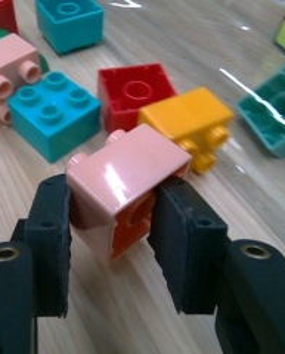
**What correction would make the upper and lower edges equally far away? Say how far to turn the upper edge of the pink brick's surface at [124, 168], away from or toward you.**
Turn it toward me by 38°

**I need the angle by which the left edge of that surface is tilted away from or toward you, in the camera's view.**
Toward by 5°

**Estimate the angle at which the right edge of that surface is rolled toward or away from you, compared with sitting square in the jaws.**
Toward by 2°

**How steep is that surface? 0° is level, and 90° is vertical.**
2°

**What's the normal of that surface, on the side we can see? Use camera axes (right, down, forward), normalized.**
(0.11, -0.60, -0.79)

